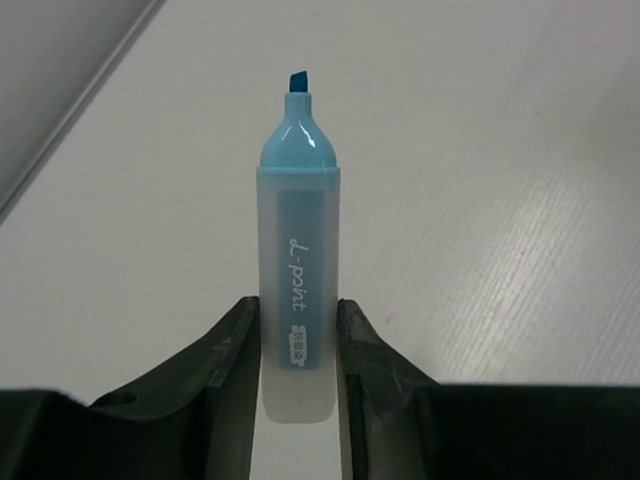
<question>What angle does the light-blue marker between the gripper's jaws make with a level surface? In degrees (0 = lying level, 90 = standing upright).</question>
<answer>34°</answer>
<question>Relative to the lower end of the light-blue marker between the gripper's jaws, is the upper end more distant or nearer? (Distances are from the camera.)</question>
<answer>nearer</answer>
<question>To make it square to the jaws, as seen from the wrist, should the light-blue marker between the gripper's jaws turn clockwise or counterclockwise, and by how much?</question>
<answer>turn it counterclockwise by 2°</answer>
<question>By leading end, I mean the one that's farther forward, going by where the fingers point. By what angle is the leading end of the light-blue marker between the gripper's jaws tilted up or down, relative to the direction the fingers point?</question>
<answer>up by 54°</answer>
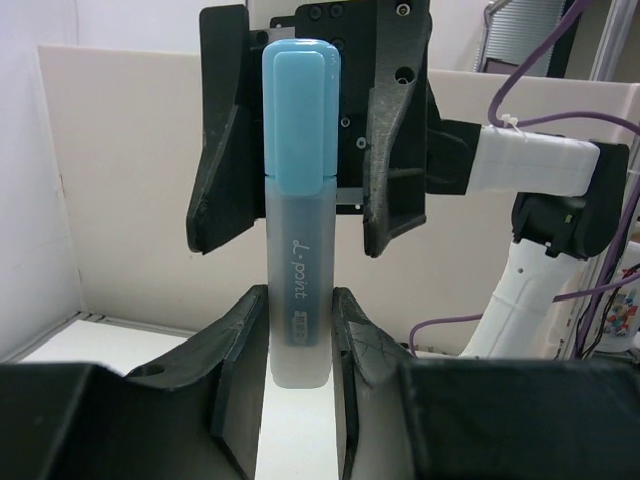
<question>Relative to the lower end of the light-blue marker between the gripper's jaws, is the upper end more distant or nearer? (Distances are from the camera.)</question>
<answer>nearer</answer>
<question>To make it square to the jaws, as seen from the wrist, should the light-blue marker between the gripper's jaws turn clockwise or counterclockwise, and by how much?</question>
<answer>turn it counterclockwise by 3°</answer>
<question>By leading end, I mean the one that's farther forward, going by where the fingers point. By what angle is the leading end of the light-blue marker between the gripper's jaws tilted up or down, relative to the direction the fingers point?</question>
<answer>up by 60°</answer>
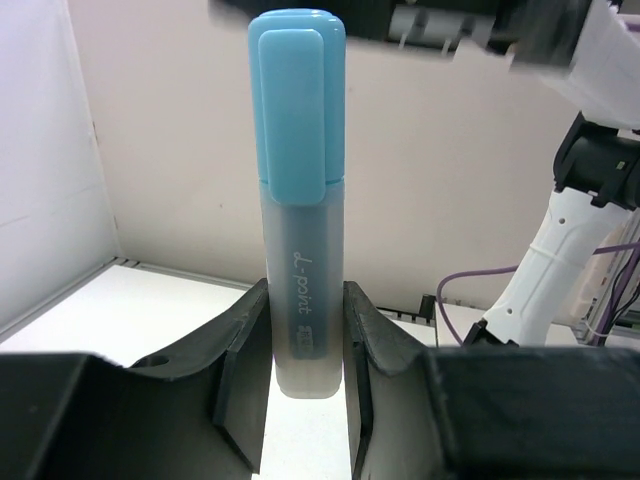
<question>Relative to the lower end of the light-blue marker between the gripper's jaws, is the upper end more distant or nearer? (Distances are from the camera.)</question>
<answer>nearer</answer>
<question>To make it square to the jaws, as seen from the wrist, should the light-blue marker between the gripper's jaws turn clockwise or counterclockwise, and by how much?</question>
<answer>0°</answer>
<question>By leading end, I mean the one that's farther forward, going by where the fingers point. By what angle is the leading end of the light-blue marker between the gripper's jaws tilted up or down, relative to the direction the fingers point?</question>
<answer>up by 66°</answer>
